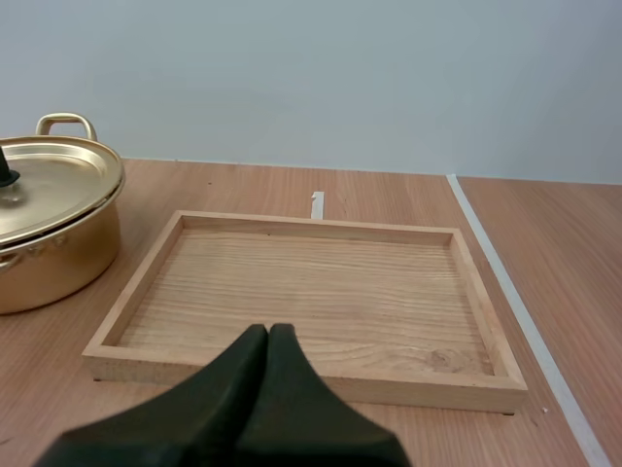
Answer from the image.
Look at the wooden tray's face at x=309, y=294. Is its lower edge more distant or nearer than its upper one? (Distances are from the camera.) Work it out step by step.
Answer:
Normal (right, down, forward): (0.02, -0.80, -0.60)
Result: Nearer.
